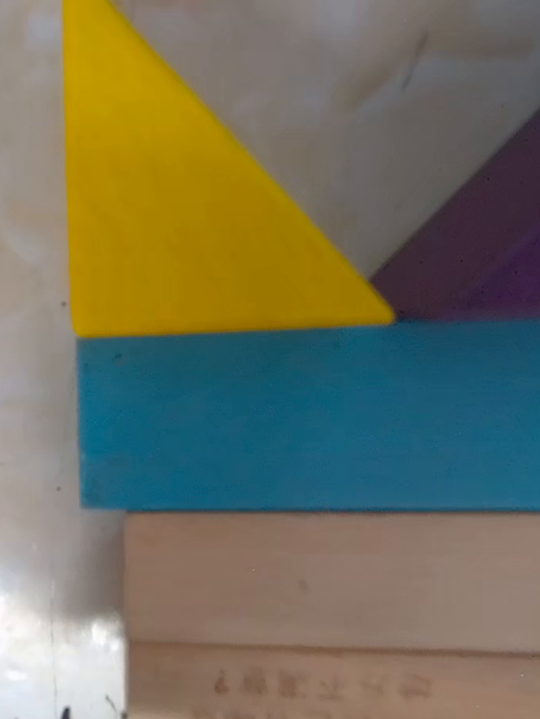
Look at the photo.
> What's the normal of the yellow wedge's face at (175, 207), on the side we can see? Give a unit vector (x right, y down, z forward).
x=0.27, y=0.13, z=-0.95
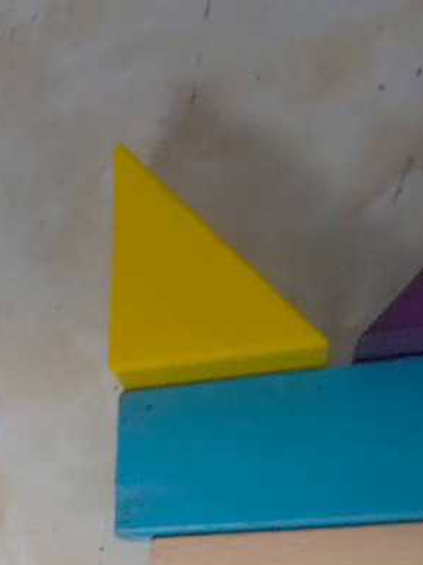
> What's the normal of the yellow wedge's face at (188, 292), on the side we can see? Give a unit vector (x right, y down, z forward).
x=-0.09, y=-0.29, z=-0.95
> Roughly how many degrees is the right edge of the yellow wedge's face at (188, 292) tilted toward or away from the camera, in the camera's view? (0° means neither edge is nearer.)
7 deg toward.
